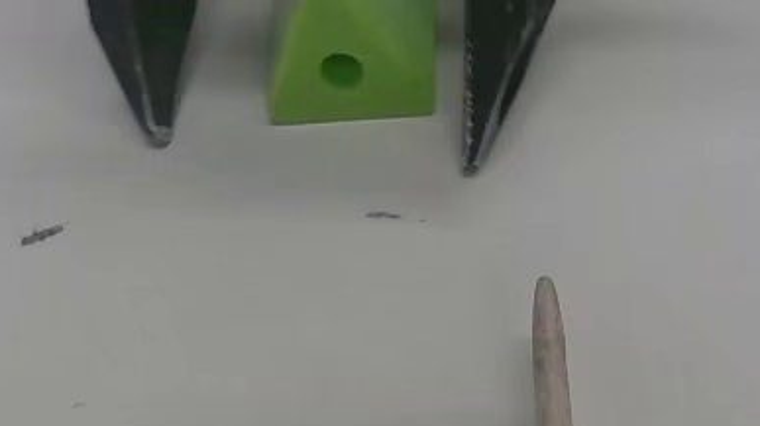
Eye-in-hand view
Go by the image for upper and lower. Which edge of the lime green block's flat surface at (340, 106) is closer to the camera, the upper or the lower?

the upper edge

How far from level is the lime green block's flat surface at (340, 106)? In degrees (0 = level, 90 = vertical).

78 degrees

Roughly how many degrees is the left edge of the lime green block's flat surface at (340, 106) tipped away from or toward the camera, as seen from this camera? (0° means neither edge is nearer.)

4 degrees away from the camera

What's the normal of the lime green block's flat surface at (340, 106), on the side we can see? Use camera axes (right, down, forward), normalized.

(-0.03, 0.60, -0.80)

